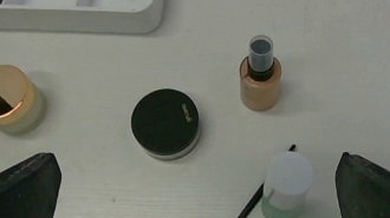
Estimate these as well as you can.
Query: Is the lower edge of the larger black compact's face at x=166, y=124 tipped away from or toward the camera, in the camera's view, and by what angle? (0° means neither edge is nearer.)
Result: 19 degrees toward the camera.
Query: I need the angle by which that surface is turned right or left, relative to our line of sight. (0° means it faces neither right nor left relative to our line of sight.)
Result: 11 degrees left.
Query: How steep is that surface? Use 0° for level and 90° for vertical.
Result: 3 degrees.
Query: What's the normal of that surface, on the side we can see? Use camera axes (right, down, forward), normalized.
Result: (-0.12, -0.35, -0.93)
